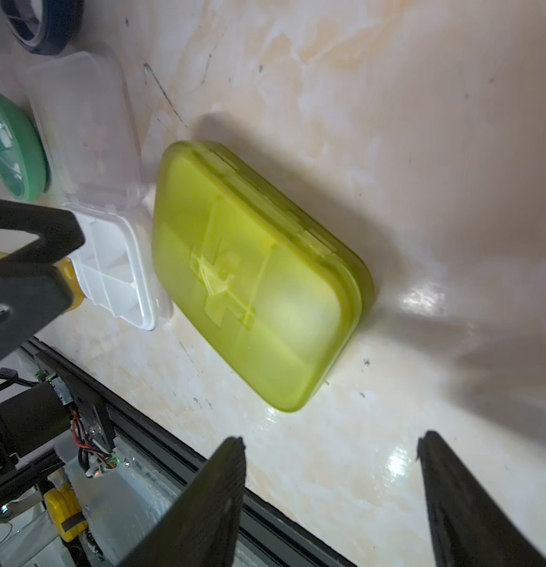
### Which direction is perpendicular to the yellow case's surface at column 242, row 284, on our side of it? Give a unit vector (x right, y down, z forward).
[-0.68, 0.30, -0.67]

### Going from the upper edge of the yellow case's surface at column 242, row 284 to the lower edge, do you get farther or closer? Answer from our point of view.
Farther

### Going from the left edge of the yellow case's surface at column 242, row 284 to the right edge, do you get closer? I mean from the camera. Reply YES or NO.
YES

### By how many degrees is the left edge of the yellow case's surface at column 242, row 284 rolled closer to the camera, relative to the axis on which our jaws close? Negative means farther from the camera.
-32

